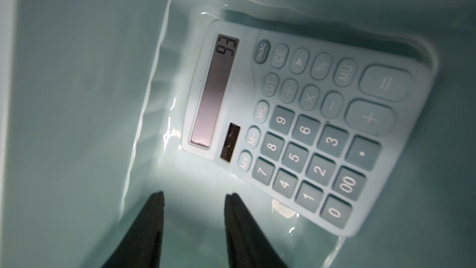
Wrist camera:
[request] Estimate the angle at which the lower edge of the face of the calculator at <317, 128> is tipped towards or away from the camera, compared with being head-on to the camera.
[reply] away by 8 degrees
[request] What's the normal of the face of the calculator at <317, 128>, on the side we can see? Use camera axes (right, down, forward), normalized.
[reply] [-0.36, 0.16, -0.92]
